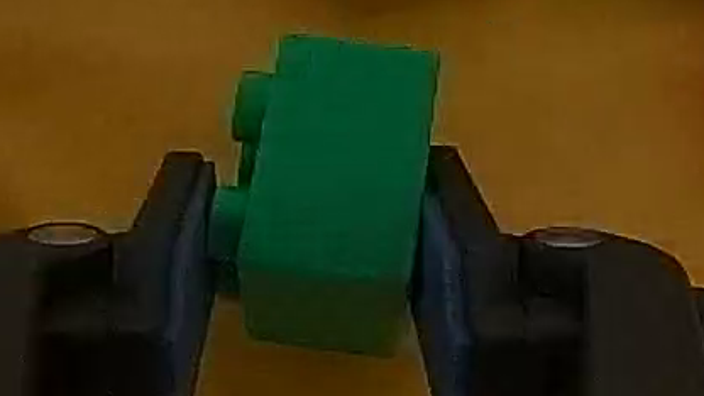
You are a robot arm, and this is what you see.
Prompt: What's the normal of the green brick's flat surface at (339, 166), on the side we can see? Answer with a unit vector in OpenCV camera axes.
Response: x=-0.05, y=-0.43, z=-0.90

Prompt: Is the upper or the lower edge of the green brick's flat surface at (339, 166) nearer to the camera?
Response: the lower edge

